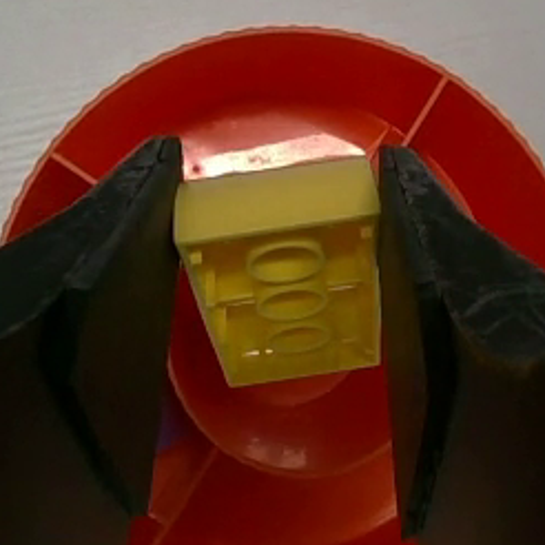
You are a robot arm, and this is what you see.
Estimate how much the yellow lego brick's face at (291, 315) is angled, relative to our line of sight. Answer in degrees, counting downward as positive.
59
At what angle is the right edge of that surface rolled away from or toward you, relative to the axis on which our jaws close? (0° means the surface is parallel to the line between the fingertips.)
Away from me by 6 degrees.
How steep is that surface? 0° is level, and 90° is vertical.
57 degrees.
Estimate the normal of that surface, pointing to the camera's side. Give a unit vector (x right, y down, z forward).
(0.06, 0.83, -0.55)
